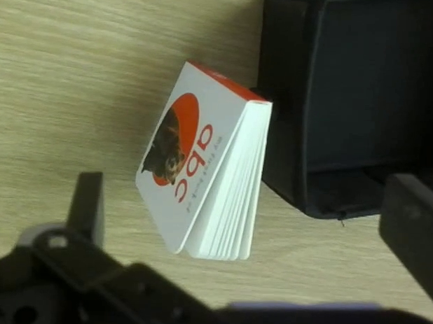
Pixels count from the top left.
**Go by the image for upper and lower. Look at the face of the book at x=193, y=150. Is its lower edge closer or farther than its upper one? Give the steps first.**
Normal (right, down, forward): x=-0.84, y=-0.29, z=-0.46
Result: closer

